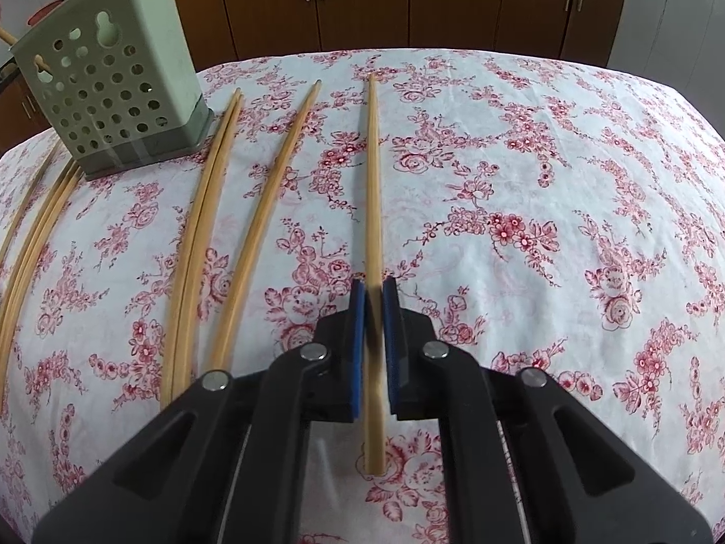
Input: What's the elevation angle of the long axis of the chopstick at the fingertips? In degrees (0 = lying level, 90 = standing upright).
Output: 0°
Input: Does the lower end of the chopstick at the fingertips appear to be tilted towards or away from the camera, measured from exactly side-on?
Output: towards
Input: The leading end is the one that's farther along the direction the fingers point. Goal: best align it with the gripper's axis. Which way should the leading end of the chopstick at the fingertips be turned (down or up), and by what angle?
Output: turn it down by 36°
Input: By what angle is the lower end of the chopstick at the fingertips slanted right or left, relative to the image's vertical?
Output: 0°
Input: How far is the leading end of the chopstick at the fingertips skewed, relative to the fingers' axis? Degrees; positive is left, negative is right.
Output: 0
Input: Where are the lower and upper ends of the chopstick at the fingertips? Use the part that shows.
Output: <375, 474> and <372, 73>
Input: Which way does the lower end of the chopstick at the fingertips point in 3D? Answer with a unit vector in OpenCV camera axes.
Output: x=-0.01, y=0.88, z=-0.48
